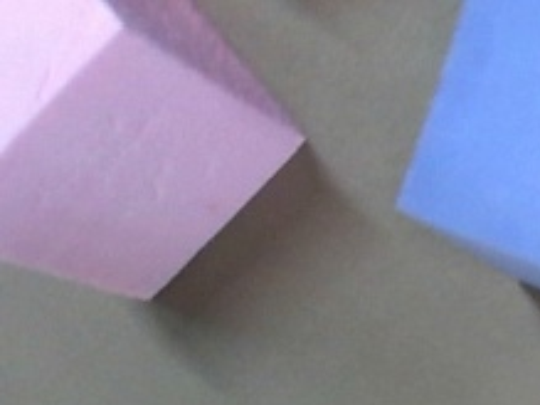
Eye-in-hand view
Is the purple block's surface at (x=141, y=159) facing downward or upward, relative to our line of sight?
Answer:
Down
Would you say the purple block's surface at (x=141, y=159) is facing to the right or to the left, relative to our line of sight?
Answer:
Right
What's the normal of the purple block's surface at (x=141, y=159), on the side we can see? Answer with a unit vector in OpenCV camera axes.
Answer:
(0.52, 0.65, -0.56)
